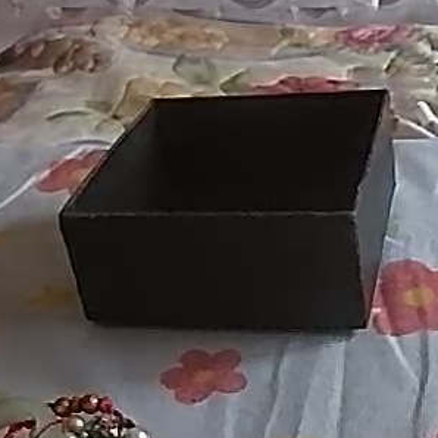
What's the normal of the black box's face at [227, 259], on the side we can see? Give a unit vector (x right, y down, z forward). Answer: x=-0.26, y=0.50, z=-0.83
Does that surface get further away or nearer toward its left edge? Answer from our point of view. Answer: Further away.
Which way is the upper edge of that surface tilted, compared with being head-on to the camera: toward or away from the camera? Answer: Toward.
